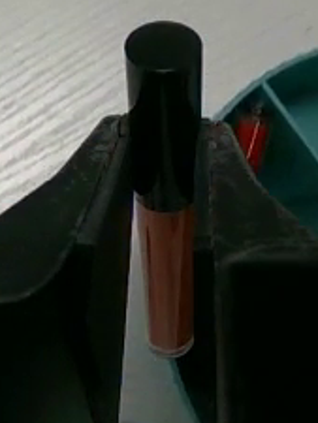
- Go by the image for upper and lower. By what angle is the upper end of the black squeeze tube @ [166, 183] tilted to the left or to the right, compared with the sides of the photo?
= 1° to the left
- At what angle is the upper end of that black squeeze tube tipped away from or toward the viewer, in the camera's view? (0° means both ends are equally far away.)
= 49° toward the viewer
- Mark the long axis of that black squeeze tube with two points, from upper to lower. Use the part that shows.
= [164, 21] and [168, 356]
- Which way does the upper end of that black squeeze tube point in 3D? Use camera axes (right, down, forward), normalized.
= x=-0.02, y=-0.66, z=-0.75
